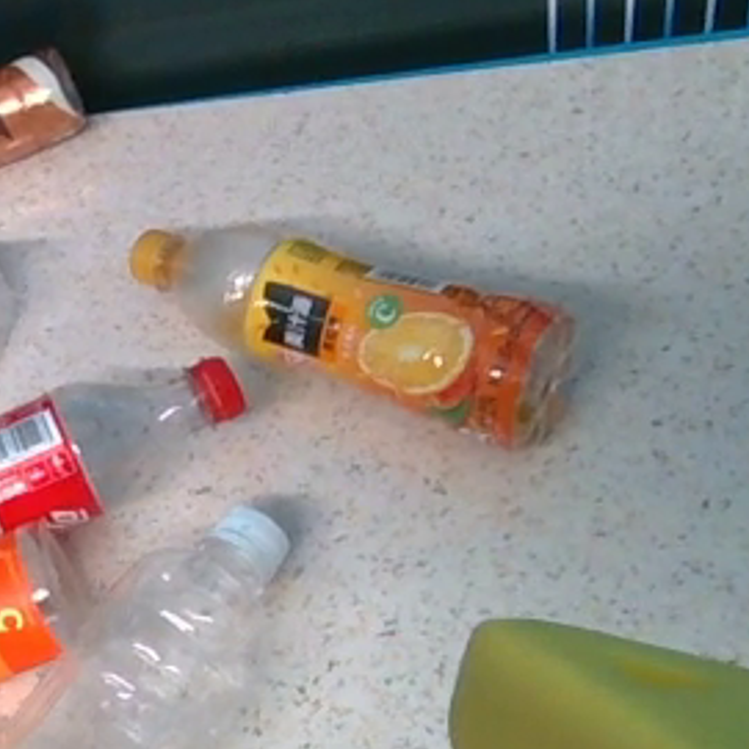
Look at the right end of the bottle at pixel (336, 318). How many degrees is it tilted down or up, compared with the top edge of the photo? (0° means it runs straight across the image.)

19 degrees down

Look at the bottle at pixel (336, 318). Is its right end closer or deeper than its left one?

closer

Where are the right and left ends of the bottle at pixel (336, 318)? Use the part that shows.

(568, 396) and (132, 249)

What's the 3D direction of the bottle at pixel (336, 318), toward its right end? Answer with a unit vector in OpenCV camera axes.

(0.85, 0.32, -0.42)

